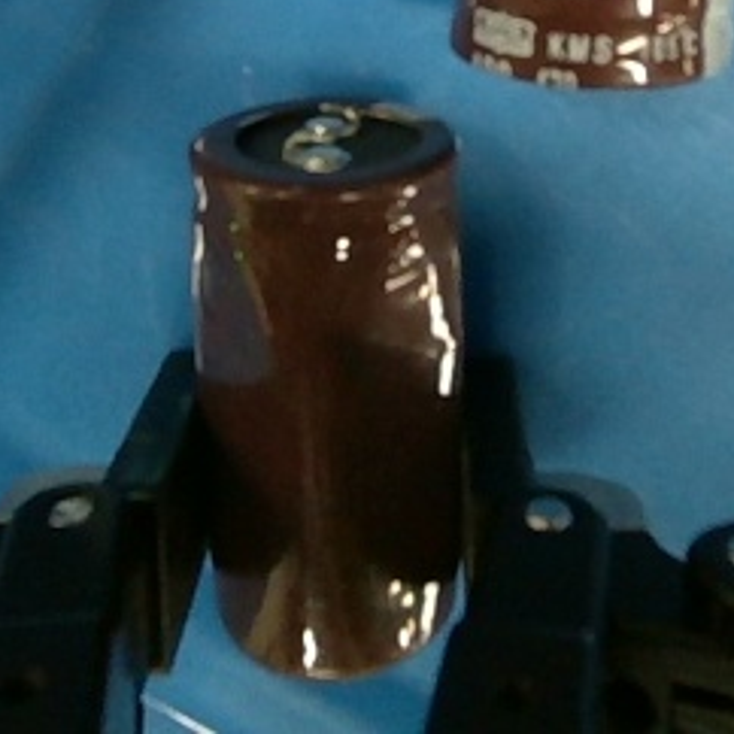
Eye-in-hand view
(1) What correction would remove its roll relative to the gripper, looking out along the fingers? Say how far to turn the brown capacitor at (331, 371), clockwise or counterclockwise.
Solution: 0 degrees
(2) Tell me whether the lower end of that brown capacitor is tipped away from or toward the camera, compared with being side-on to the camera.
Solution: away from the camera
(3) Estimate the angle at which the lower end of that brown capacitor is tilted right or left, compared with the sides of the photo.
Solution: right by 2 degrees
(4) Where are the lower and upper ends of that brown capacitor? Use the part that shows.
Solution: (342, 678) and (322, 100)
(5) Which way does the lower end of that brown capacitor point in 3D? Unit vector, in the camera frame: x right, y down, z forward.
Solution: x=0.03, y=0.89, z=0.46
